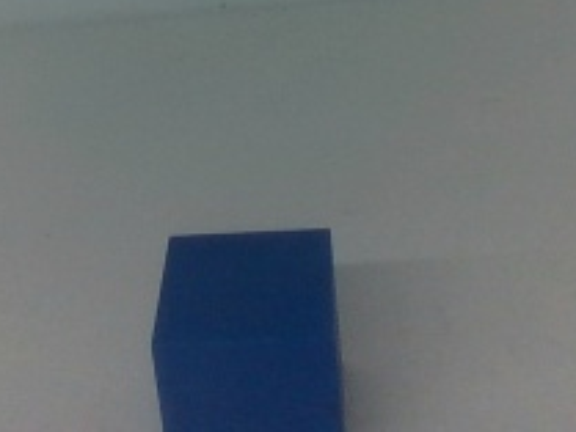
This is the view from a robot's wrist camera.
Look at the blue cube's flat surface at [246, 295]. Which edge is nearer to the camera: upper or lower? The lower edge
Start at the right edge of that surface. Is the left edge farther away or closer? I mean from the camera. Farther away
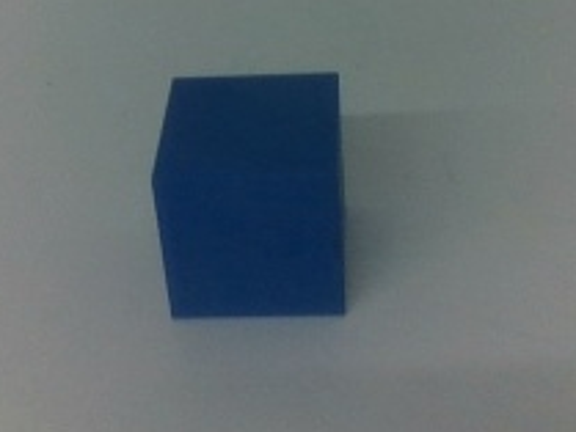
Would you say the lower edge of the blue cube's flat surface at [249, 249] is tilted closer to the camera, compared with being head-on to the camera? No
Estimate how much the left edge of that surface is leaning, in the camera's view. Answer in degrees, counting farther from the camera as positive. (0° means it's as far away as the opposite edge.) 2
